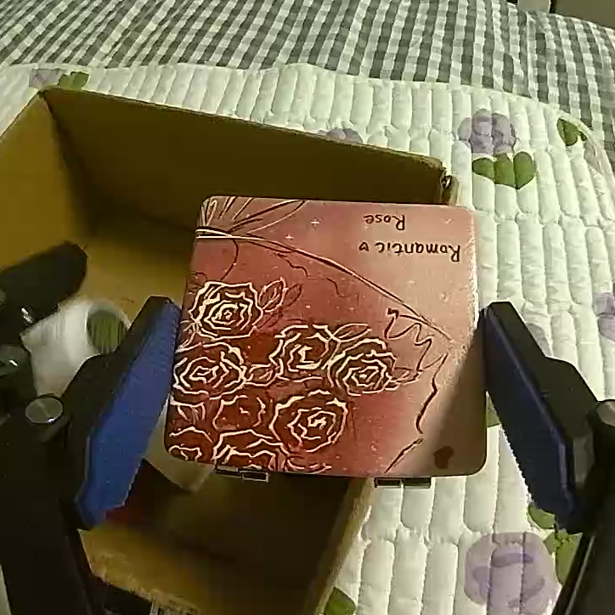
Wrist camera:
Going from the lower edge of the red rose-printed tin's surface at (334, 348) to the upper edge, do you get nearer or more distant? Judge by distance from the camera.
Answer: More distant
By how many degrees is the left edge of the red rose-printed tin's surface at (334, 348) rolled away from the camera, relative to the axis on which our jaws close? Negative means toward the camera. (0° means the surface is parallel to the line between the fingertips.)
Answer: 0
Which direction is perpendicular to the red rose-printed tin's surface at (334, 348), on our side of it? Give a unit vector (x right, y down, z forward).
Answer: [-0.03, -0.31, -0.95]
